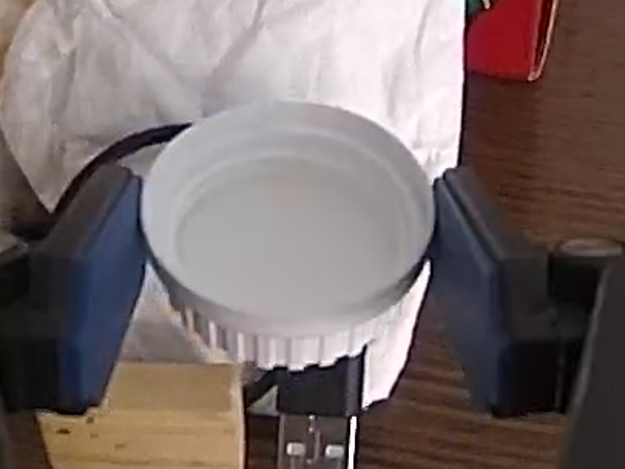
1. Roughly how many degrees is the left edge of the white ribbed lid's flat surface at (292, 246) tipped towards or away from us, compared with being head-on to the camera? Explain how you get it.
Normal (right, down, forward): x=0.01, y=-0.65, z=-0.76
Result: 0 deg
